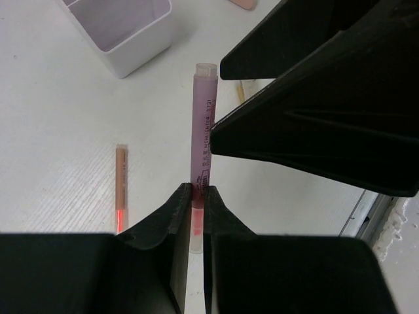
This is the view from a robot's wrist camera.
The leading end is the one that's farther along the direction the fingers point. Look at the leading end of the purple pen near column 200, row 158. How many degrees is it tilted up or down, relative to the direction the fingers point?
Up by 69 deg.
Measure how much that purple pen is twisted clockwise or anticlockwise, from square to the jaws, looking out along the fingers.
Clockwise by 4 deg.
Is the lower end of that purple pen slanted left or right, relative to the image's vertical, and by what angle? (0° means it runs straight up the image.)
Left by 3 deg.
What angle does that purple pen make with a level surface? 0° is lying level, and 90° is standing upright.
34 deg.
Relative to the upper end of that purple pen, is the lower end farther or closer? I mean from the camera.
Farther.
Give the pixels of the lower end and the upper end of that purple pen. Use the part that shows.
column 195, row 252 and column 206, row 63
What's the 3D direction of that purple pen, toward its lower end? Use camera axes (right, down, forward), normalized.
x=-0.07, y=0.88, z=0.47
